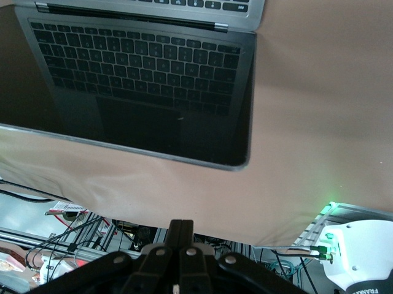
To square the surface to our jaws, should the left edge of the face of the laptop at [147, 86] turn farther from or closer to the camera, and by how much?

Turn it farther from the camera by 3°.

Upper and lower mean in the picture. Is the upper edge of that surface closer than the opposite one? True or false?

False.

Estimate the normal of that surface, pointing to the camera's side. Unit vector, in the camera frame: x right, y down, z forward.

x=0.04, y=-0.72, z=-0.70

